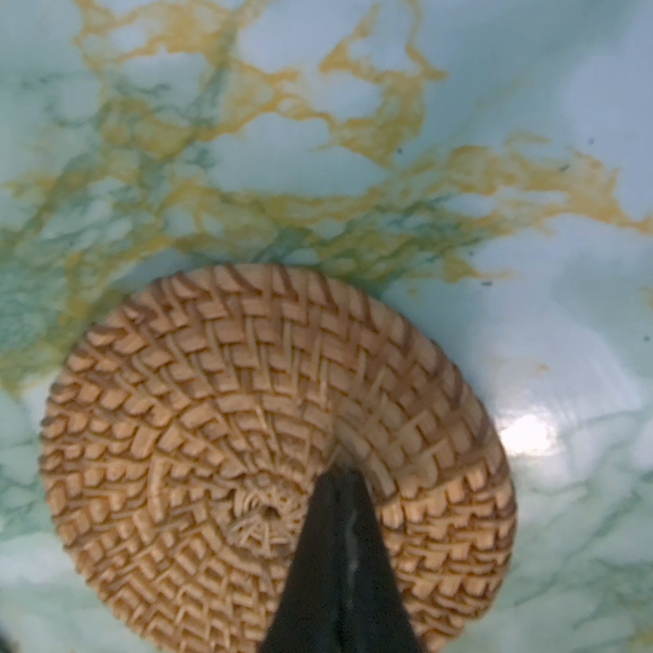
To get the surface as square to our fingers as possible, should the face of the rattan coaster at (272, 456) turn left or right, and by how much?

Turn it 7 degrees right.

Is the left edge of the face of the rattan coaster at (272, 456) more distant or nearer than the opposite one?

More distant.

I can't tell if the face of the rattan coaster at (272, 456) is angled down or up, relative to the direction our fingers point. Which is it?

Up.

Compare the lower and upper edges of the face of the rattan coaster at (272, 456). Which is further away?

The lower edge.

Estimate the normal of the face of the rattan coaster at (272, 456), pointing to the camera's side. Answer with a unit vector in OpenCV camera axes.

x=-0.12, y=0.38, z=-0.92

